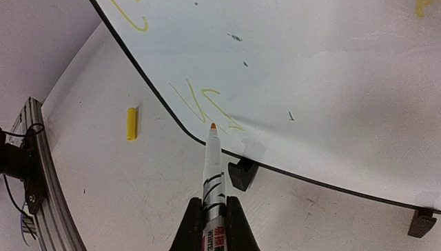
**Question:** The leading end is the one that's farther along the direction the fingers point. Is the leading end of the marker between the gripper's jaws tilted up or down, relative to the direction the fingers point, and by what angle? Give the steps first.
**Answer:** Ends: upper [213, 123]; lower [214, 250]
Axis, lower to upper (right, down, forward): (-0.03, -0.58, 0.81)
Fingers: (-0.02, -0.59, 0.81)
Result: 1° down

